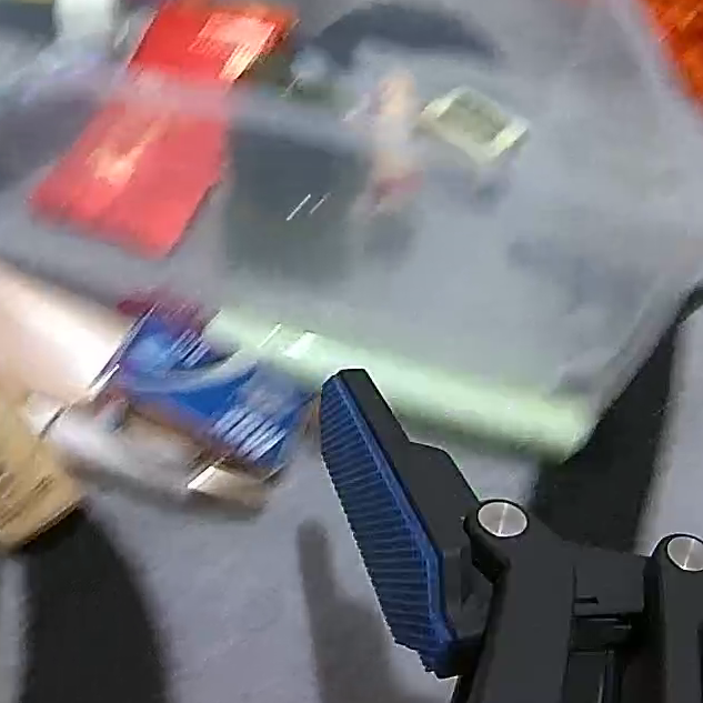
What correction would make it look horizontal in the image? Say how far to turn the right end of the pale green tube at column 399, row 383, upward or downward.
Turn it up by 18°.
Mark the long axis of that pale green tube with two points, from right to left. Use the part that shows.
column 588, row 441 and column 210, row 319
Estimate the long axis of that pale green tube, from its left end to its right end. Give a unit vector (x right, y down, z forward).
x=0.95, y=0.32, z=0.00
